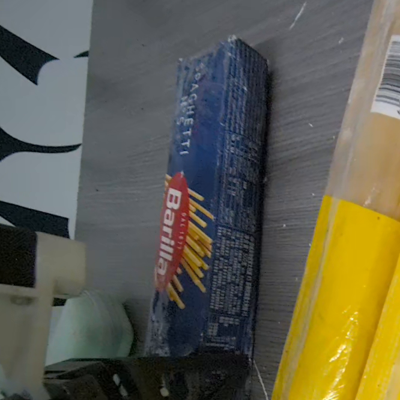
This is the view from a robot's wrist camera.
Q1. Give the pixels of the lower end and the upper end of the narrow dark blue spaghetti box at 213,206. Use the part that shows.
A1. 199,358 and 229,33

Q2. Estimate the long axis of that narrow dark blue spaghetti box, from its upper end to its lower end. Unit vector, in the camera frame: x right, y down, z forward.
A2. x=-0.17, y=0.96, z=-0.21

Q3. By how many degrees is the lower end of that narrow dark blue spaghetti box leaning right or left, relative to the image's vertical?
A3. left by 5 deg

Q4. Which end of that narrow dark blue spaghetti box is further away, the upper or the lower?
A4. the upper end

